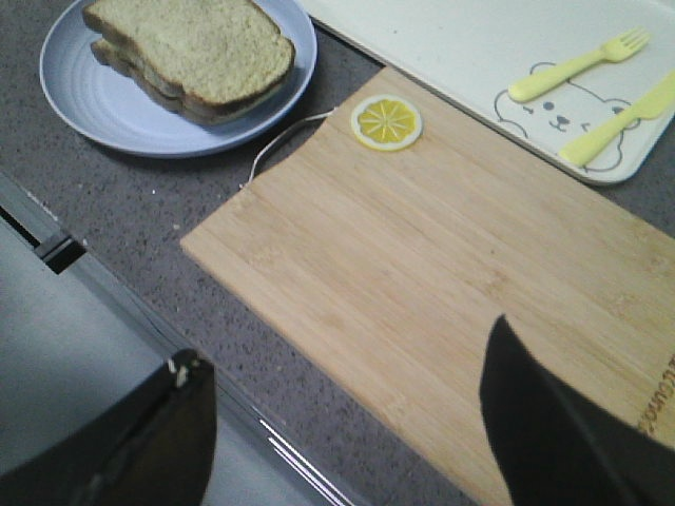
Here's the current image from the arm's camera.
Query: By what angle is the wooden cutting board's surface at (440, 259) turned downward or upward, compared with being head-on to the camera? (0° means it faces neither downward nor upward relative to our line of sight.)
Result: Upward by 27°
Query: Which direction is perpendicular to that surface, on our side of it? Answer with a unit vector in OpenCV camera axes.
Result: (0.04, -0.45, -0.89)
